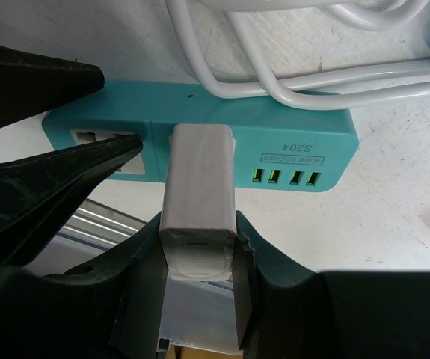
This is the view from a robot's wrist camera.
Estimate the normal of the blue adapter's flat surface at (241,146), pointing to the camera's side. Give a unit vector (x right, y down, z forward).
(-0.05, 0.75, -0.66)

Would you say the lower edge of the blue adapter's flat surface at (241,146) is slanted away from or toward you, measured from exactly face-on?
Away.

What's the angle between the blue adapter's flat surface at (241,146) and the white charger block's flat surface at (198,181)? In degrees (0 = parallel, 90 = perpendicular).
84 degrees.

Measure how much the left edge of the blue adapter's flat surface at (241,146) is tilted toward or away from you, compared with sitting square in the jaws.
2 degrees away.

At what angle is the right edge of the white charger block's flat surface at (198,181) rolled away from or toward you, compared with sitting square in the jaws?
1 degree toward.

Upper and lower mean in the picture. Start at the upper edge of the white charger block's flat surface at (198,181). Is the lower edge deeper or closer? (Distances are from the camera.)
Closer.

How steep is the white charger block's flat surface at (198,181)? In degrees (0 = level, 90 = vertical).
87 degrees.

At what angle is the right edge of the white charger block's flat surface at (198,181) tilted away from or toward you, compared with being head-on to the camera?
4 degrees toward.

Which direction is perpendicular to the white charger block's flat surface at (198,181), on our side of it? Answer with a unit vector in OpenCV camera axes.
(-0.01, -0.57, -0.82)

